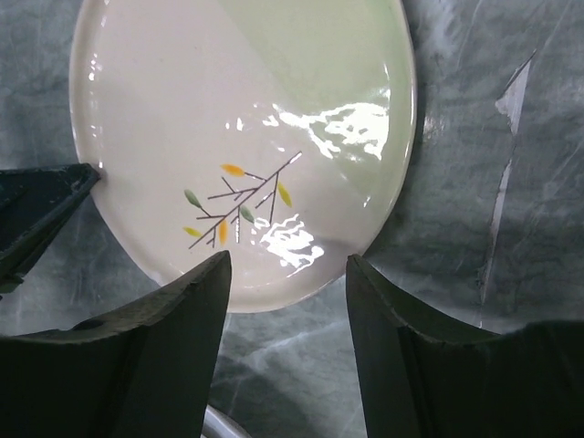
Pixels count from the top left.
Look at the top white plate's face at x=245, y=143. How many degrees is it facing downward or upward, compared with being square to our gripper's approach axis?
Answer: Upward by 38°.
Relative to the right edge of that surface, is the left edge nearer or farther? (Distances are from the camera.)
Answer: Farther.
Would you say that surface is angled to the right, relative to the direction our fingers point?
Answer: No.
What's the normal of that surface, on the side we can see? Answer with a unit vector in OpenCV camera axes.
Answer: x=-0.43, y=0.20, z=-0.88
